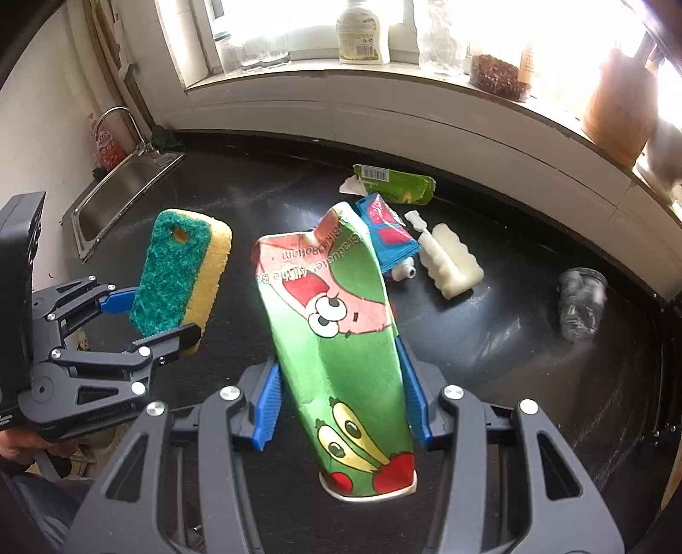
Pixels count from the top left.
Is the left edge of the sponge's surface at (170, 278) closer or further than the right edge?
further
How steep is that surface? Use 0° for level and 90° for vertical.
25°
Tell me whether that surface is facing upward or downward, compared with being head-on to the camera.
up
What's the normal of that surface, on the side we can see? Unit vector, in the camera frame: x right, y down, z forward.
[-0.15, -0.13, -0.98]
